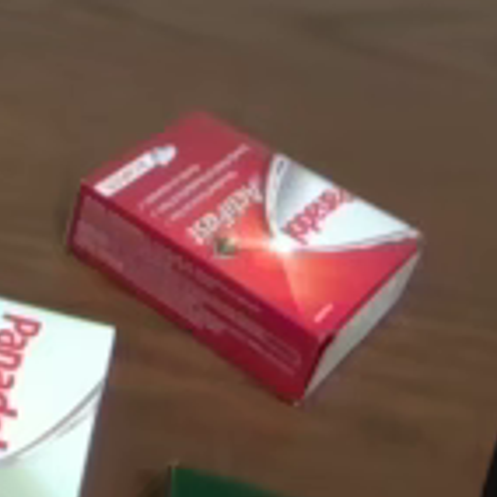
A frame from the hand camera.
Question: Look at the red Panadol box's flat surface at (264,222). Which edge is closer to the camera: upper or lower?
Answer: The lower edge.

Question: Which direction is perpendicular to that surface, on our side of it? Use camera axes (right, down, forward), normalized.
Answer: [0.26, -0.74, -0.62]

